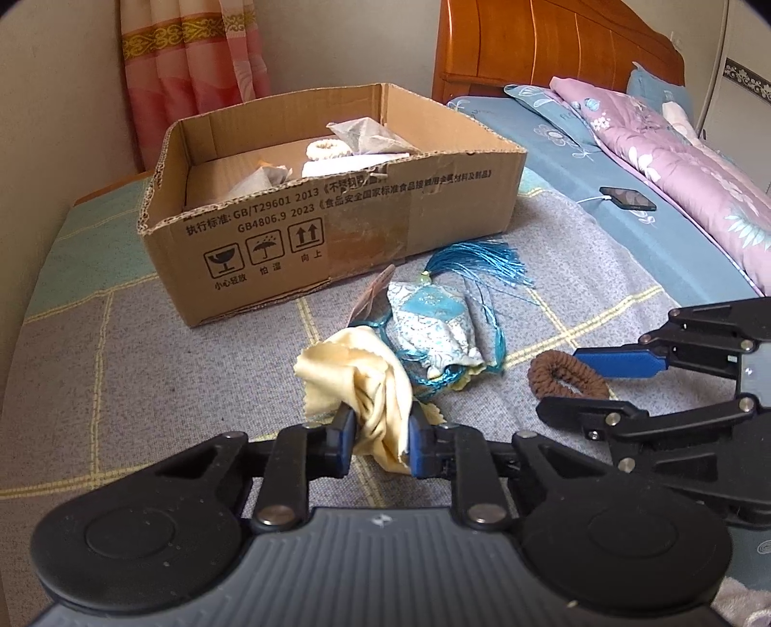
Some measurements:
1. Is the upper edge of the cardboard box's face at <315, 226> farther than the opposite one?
no
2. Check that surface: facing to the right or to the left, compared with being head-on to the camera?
right
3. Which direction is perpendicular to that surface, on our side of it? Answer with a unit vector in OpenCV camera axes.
[0.44, 0.69, -0.58]
